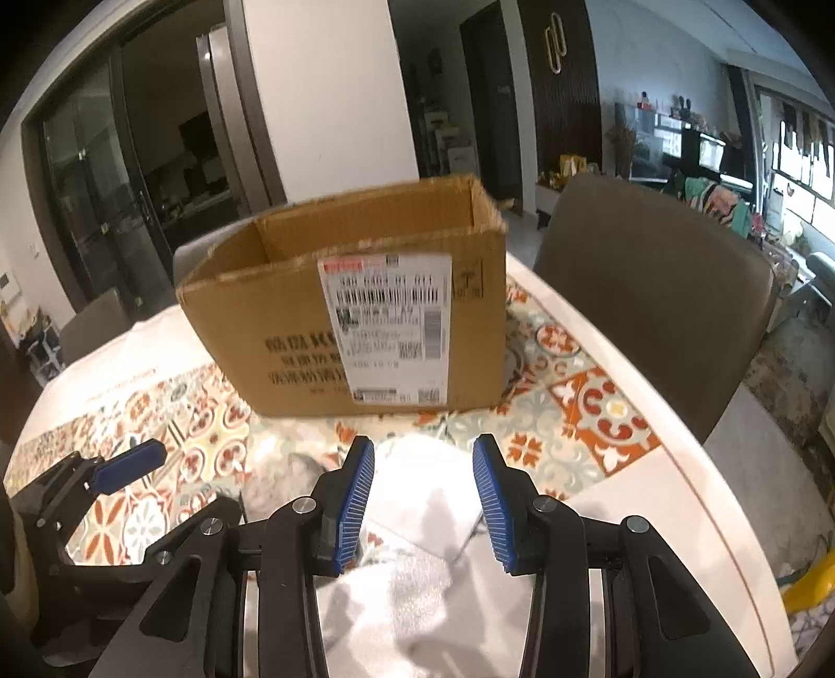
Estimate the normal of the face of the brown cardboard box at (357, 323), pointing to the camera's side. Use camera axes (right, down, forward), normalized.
[-0.09, 0.66, -0.74]
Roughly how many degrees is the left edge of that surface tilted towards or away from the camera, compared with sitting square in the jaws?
away from the camera by 4°
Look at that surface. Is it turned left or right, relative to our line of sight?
left
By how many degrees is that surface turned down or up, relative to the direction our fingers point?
down by 31°
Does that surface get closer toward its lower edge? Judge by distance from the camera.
no
